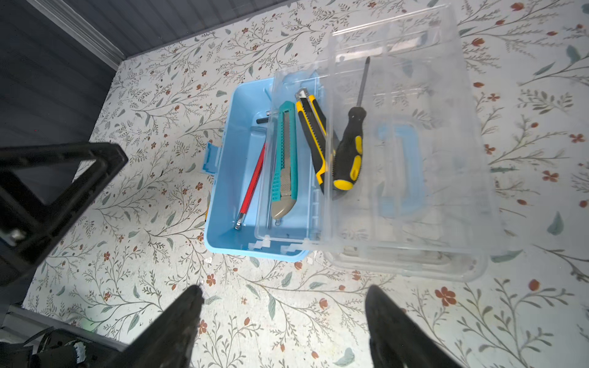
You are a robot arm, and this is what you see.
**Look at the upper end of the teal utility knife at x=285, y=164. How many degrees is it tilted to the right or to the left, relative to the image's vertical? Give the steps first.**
Ends: upper x=286, y=101; lower x=284, y=225
Result: right by 1 deg

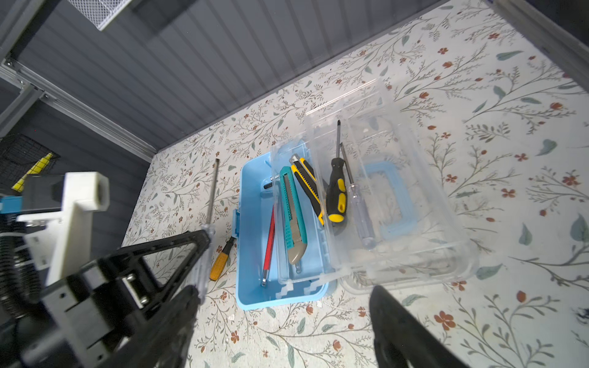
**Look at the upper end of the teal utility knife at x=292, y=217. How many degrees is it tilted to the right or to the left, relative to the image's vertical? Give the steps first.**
Ends: upper x=286, y=166; lower x=299, y=272
Result: left by 7 deg

